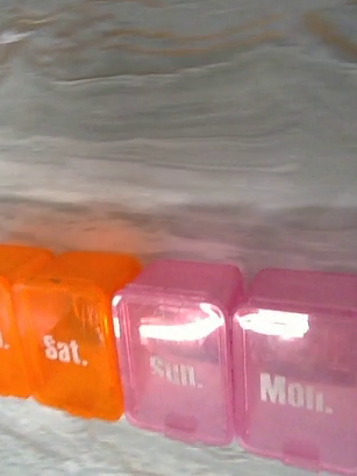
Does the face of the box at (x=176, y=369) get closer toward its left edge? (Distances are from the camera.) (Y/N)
N
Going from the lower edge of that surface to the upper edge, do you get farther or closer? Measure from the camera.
Closer.
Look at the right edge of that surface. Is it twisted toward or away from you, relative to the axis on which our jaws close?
Toward.
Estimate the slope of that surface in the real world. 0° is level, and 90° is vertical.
2°.
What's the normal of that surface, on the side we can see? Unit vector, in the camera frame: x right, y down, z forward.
[-0.32, 0.34, -0.88]
